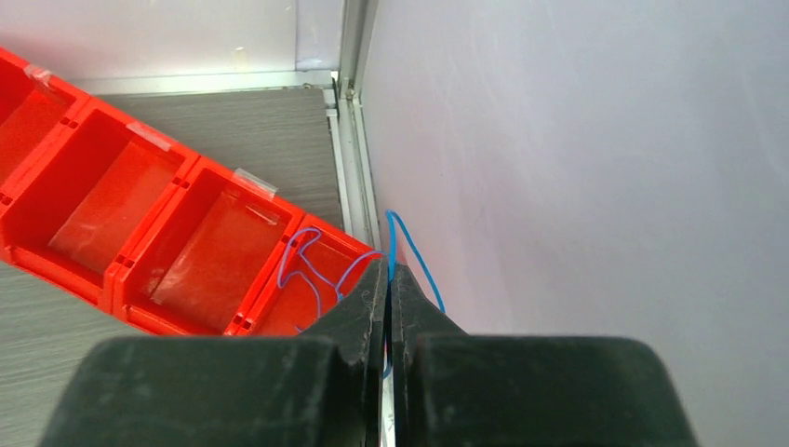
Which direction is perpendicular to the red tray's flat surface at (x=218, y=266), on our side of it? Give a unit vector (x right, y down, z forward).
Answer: x=0.20, y=-0.21, z=-0.96
